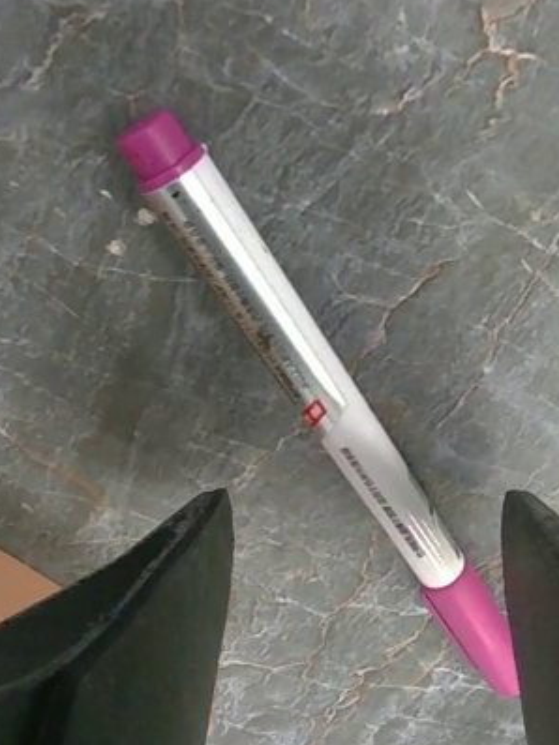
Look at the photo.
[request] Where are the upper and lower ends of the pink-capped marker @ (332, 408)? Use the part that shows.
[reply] (140, 120) and (521, 690)
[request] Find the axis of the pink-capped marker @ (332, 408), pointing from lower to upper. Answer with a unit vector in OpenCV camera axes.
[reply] x=-0.50, y=-0.73, z=-0.46
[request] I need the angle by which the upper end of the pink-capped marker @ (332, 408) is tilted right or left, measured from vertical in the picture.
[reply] left by 34 deg
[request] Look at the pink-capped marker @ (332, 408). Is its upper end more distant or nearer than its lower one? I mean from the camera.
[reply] nearer
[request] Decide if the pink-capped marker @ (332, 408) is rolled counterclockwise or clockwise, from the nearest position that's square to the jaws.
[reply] counterclockwise
